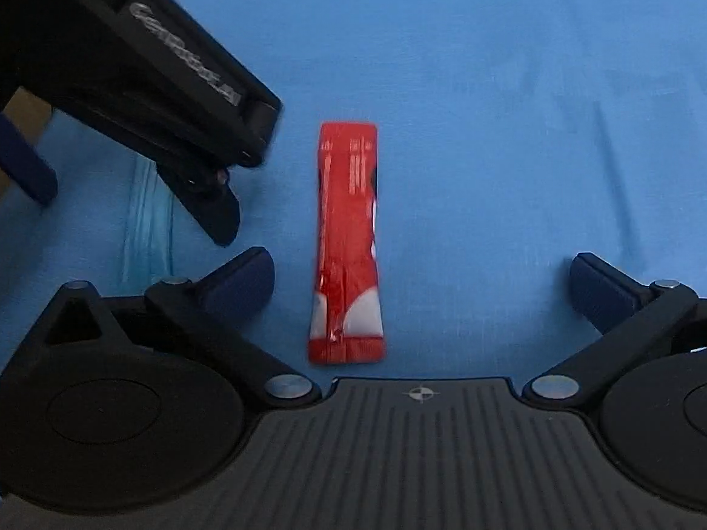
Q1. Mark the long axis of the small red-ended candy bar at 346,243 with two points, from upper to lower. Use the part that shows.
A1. 345,122 and 350,363

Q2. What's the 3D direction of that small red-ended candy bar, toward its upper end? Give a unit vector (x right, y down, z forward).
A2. x=-0.02, y=-0.87, z=0.50

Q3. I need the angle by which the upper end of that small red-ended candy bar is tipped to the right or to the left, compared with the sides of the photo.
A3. to the left by 1 deg

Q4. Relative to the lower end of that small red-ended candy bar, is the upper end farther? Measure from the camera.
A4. yep

